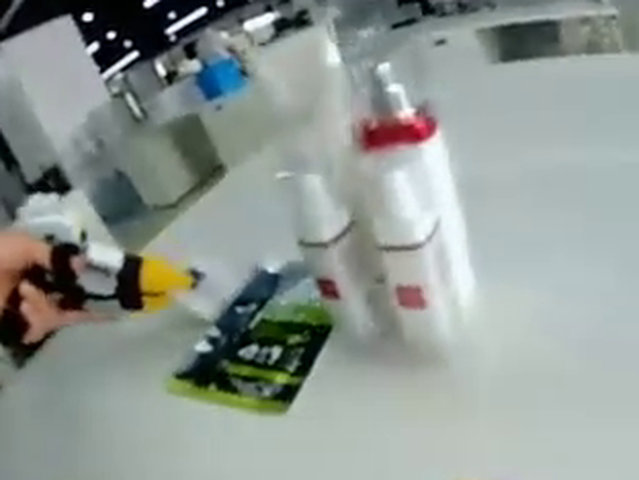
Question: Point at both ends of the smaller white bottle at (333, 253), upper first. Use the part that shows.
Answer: (302, 170) and (363, 338)

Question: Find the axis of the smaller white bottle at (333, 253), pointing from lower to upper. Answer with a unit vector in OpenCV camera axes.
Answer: (-0.33, -0.87, -0.37)

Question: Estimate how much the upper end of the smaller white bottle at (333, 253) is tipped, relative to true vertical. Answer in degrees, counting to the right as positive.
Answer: 1

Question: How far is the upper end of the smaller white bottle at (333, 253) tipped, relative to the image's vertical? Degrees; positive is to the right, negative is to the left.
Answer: -20

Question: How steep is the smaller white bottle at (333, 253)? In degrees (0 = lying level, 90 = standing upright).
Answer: 86°

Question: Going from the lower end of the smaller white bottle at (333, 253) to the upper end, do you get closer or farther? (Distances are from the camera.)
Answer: closer

